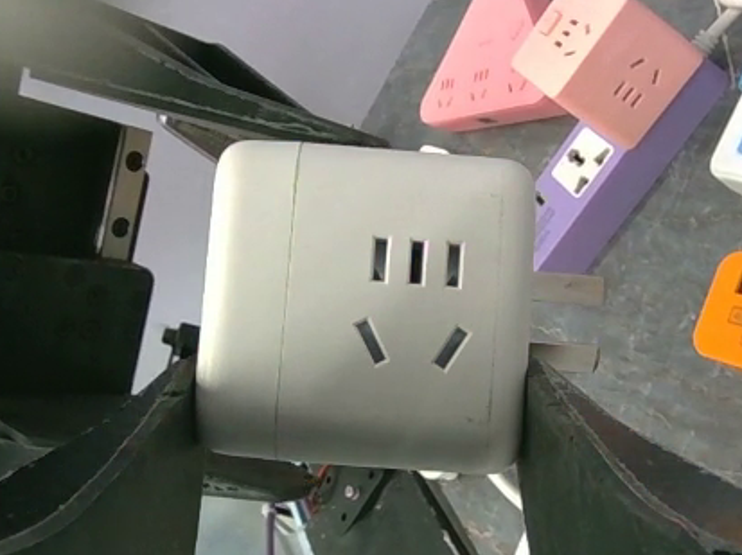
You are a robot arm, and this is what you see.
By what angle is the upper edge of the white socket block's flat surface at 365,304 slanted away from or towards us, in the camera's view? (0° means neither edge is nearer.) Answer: 5 degrees away
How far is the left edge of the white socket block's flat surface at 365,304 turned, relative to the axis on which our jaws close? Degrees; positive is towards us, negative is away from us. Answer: 0
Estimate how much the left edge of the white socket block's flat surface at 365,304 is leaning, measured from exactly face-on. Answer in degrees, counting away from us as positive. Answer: 1
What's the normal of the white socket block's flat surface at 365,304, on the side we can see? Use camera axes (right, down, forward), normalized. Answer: [-0.01, -0.12, -0.99]
